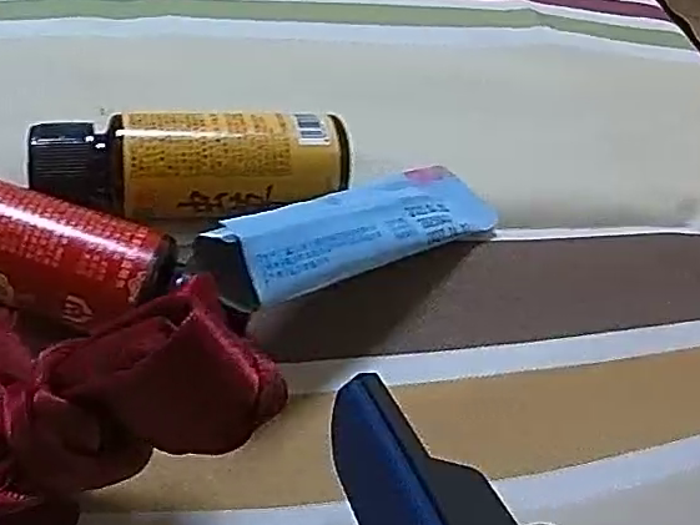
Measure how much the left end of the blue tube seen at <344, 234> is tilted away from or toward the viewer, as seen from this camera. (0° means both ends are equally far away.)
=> 55° toward the viewer
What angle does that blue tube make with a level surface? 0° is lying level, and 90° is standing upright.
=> 18°
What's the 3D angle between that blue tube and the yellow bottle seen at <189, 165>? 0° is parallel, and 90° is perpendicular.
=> 38°
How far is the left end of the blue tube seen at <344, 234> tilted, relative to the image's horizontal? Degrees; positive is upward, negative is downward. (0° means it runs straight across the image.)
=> -17
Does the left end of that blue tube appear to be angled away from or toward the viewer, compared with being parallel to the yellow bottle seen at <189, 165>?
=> toward the viewer
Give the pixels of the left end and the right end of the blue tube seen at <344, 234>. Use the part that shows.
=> <196, 279> and <489, 188>
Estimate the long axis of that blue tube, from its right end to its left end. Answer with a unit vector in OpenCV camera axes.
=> [-0.58, 0.20, -0.79]
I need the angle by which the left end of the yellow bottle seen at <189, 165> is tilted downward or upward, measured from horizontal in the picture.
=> 1° downward
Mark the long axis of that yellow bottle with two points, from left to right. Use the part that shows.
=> <27, 169> and <349, 162>
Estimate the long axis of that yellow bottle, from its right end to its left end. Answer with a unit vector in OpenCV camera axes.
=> [-0.96, 0.03, -0.29]
